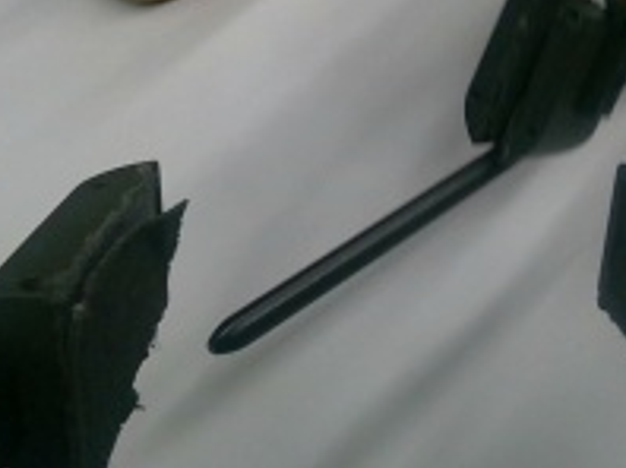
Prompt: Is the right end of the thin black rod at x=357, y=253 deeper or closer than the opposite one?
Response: deeper

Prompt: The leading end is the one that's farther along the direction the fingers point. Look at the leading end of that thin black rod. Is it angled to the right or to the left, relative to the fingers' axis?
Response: to the right

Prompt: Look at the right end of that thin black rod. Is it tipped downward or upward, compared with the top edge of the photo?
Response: upward

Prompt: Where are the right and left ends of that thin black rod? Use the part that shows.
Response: x=500, y=157 and x=210, y=350

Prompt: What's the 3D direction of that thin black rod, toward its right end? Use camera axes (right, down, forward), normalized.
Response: (0.82, -0.52, 0.25)

